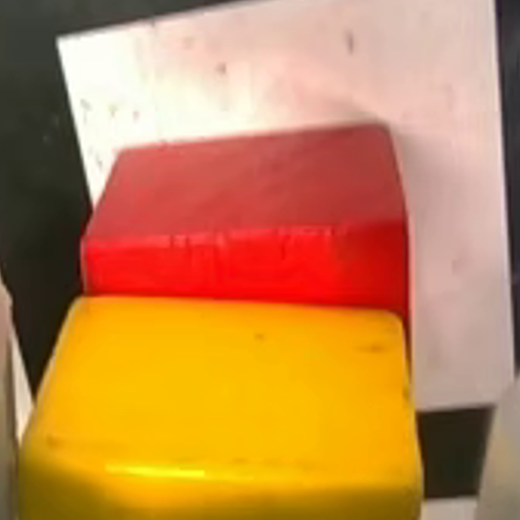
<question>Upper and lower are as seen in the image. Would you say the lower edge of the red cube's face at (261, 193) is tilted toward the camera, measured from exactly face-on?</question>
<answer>yes</answer>
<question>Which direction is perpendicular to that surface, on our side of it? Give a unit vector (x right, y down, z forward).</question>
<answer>(-0.07, -0.93, -0.35)</answer>
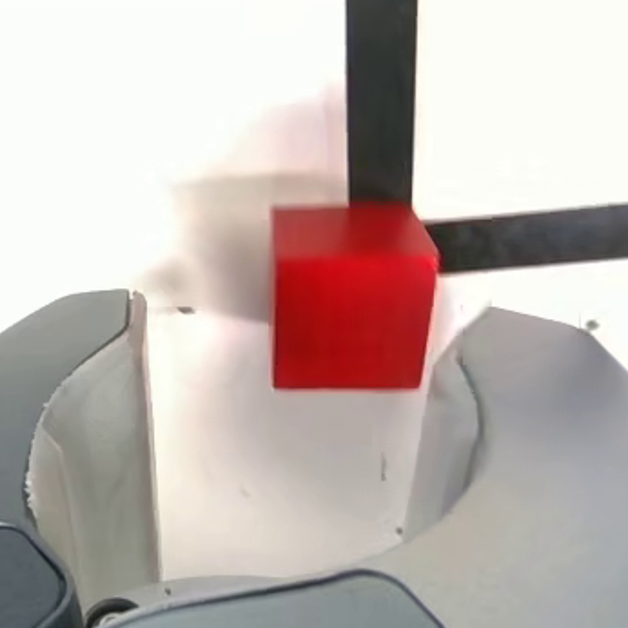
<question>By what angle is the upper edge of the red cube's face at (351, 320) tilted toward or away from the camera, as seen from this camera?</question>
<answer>toward the camera by 27 degrees</answer>
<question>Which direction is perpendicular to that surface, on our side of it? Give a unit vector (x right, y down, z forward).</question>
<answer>(0.06, 0.44, -0.90)</answer>
